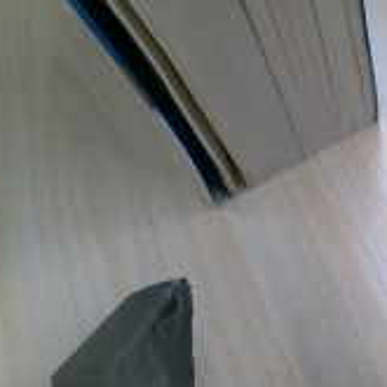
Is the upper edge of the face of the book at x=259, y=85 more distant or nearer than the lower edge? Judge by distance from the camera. nearer
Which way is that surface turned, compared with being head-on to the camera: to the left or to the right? right
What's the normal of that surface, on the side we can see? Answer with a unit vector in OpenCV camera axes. [0.29, 0.68, -0.67]
